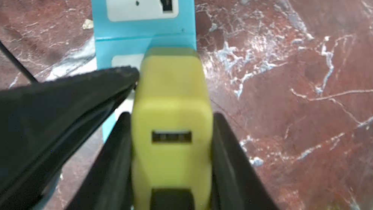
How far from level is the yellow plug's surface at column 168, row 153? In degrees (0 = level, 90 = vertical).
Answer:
3 deg
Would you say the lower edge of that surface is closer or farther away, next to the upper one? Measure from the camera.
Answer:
farther away
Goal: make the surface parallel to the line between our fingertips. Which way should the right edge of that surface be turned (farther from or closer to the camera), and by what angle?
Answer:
turn it farther from the camera by 2 deg
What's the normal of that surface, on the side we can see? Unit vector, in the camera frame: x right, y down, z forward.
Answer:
[0.02, 0.47, -0.88]
